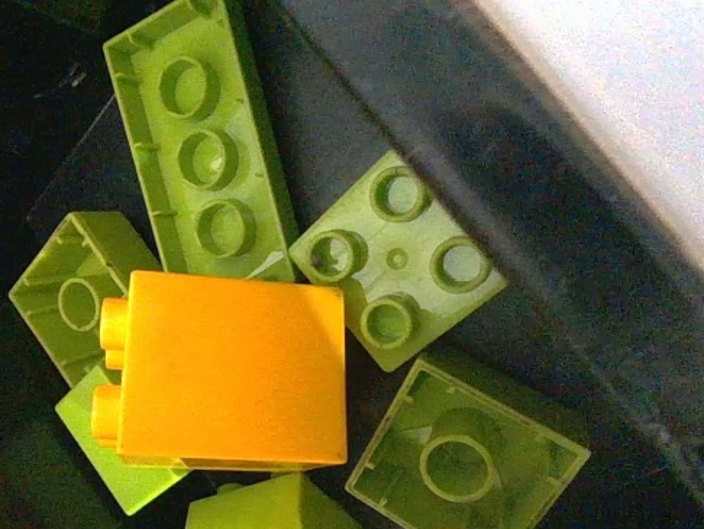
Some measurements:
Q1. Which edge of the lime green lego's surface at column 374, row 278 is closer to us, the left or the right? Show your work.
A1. Normal (right, down, forward): (-0.34, 0.15, -0.93)
Result: The right edge

